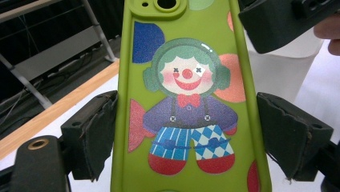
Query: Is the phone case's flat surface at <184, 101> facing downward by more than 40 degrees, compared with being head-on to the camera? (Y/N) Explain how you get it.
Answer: Normal (right, down, forward): [0.02, -0.30, -0.95]
Result: N
